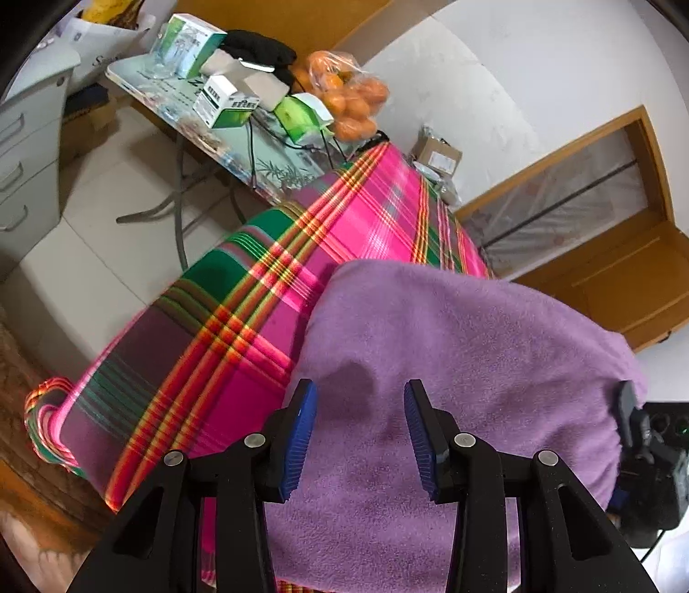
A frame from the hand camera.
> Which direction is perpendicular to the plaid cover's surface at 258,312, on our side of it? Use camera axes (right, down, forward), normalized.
[0.65, -0.42, -0.64]
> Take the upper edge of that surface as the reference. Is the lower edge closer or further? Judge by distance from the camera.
closer
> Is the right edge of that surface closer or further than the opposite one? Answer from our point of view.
further
